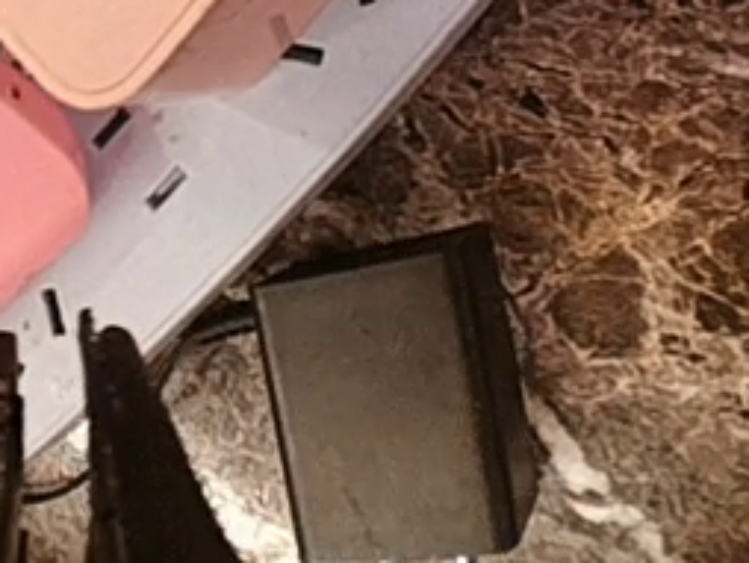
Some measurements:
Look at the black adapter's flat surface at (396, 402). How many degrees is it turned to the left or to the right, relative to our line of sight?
left by 15 deg
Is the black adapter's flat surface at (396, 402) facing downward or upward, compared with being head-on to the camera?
down
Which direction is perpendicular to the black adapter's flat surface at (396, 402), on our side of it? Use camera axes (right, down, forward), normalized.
(-0.27, 0.19, -0.94)
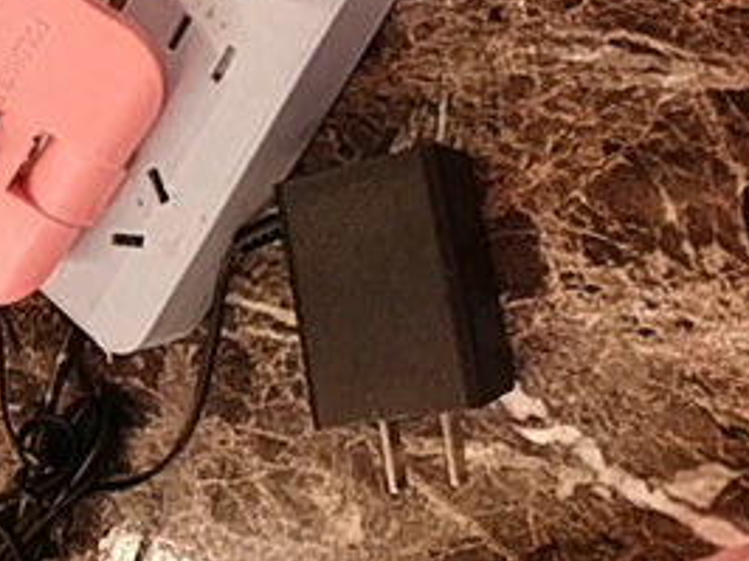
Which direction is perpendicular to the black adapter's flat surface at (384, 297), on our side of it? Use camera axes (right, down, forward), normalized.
(-0.36, 0.07, -0.93)
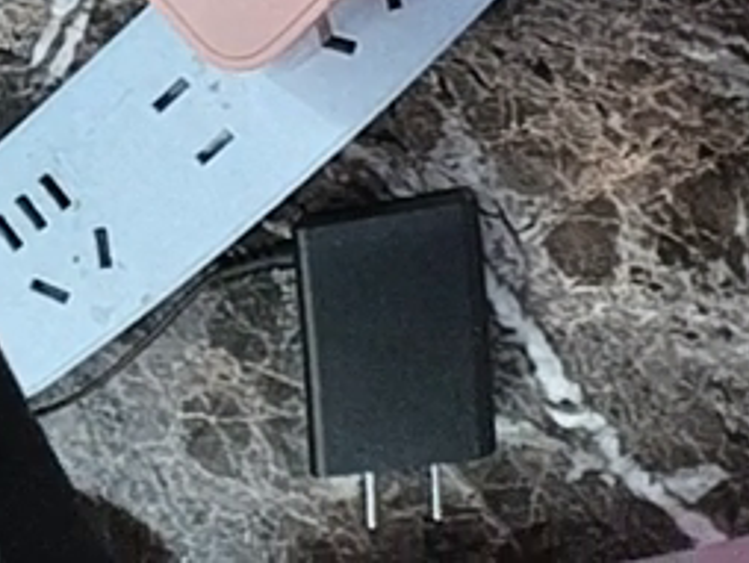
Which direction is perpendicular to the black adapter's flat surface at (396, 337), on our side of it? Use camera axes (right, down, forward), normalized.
(0.00, 0.22, -0.98)
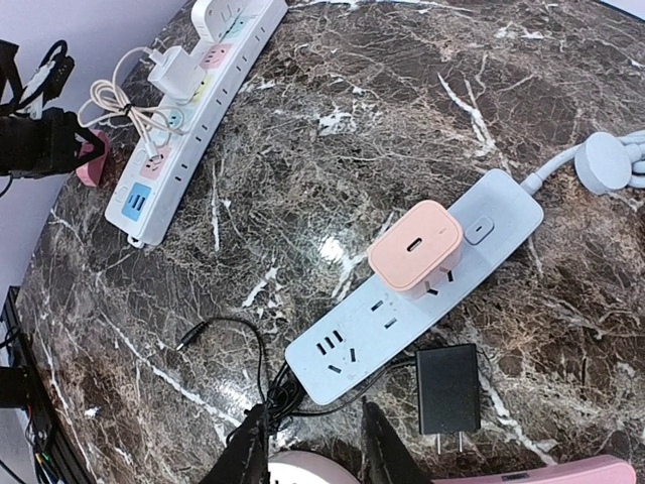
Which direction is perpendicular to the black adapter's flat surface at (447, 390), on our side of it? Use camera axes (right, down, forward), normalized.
(-0.34, -0.22, -0.92)
